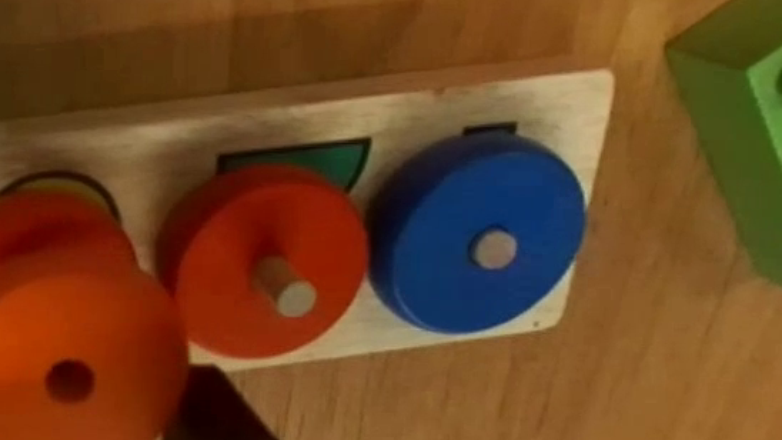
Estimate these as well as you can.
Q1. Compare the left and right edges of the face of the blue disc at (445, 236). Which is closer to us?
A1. Left

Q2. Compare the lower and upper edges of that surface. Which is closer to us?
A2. Upper

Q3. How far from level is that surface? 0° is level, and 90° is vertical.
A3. 2°

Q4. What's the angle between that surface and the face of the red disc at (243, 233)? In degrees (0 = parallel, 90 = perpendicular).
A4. 2°

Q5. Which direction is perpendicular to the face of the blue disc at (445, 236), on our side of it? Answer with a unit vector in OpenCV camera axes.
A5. x=0.45, y=0.41, z=-0.79

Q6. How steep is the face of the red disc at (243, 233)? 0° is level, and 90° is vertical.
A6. 2°

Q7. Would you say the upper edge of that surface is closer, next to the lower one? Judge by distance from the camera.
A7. Yes

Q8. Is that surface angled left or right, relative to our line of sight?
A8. Right

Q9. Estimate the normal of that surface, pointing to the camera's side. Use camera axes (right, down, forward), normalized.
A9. x=0.43, y=0.40, z=-0.81

